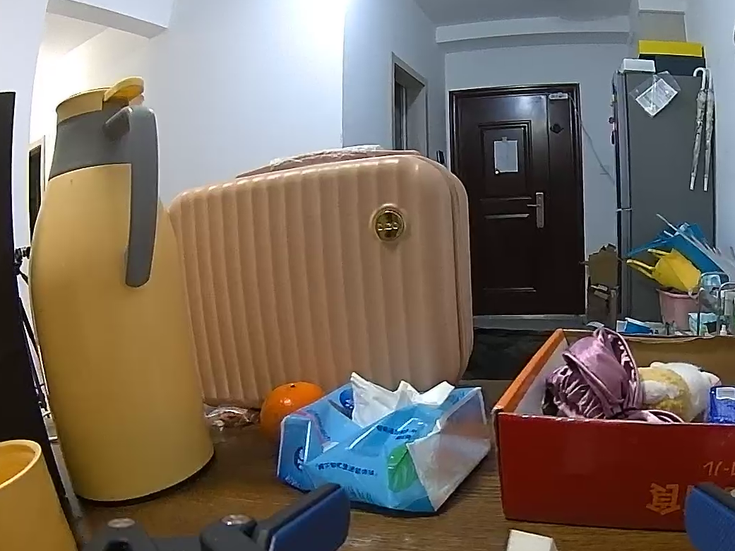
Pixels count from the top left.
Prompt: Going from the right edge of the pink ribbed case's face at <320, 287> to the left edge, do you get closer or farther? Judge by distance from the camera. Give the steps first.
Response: Normal (right, down, forward): (-0.34, 0.11, -0.93)
Result: Farther

